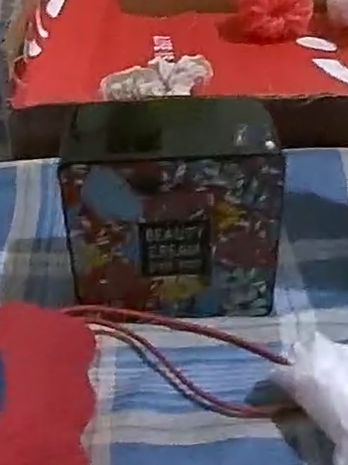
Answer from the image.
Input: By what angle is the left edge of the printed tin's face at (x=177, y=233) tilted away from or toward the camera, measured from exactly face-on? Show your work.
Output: Normal (right, down, forward): x=0.05, y=0.60, z=-0.80
Result: Toward by 4 deg
